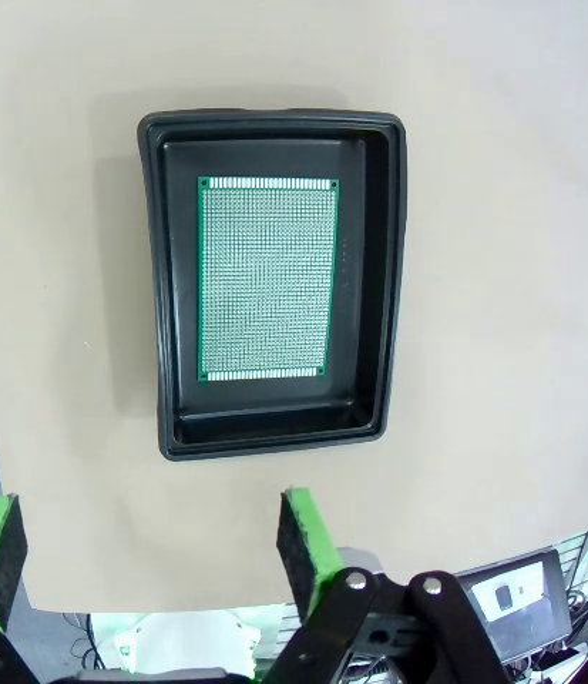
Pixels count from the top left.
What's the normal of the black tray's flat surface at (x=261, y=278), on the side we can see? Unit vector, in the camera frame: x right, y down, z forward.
(0.27, 0.37, -0.89)
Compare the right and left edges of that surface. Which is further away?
The right edge
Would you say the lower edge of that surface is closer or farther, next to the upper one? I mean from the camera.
Farther
